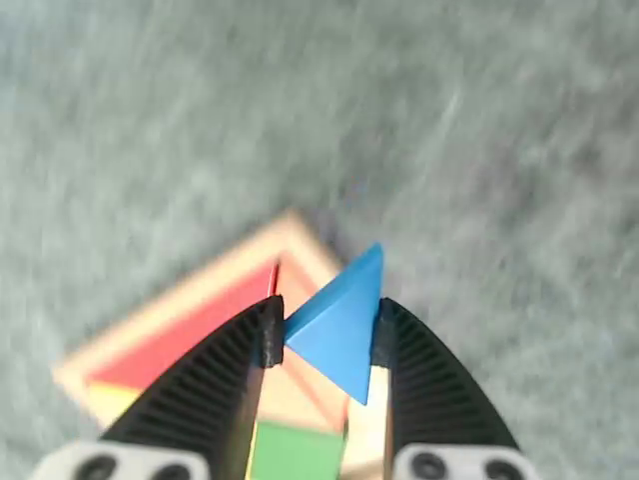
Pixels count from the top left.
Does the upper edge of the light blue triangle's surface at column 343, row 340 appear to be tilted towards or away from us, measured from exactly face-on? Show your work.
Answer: Normal (right, down, forward): (0.18, 0.24, -0.95)
Result: Towards us.
